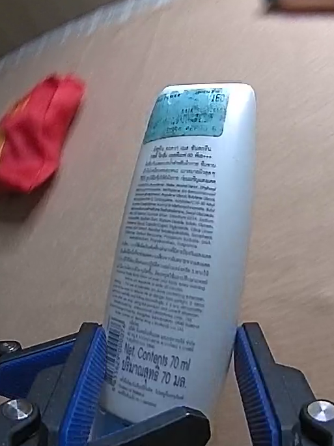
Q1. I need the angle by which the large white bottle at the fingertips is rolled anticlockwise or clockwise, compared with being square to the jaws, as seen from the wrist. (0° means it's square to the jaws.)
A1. 11 deg clockwise.

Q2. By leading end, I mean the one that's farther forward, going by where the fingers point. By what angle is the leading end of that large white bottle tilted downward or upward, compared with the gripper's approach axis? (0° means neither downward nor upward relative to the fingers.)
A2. 68 deg up.

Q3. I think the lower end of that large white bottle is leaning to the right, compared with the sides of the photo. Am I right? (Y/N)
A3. N

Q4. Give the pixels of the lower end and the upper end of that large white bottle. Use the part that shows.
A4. (149, 442) and (213, 78)

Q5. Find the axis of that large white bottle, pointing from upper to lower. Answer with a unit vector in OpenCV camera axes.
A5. x=-0.18, y=0.97, z=-0.14

